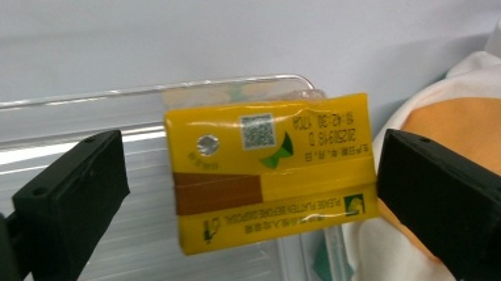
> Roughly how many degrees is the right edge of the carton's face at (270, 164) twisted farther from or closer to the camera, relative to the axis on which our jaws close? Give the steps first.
Normal (right, down, forward): [0.24, 0.06, -0.97]
Line between the fingertips: [1.00, 0.00, 0.10]
Result: 8 deg farther.
